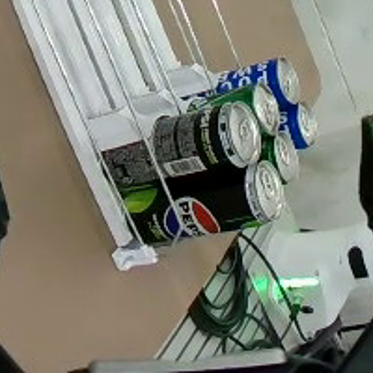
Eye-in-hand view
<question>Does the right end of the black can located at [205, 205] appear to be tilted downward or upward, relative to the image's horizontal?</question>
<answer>upward</answer>
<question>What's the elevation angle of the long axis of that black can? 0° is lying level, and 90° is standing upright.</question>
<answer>86°</answer>
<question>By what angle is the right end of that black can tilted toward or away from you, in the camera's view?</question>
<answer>toward me by 27°</answer>
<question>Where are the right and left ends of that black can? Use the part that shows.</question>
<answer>[281, 187] and [127, 221]</answer>
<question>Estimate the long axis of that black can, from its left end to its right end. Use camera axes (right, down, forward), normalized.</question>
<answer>(0.86, -0.21, -0.46)</answer>
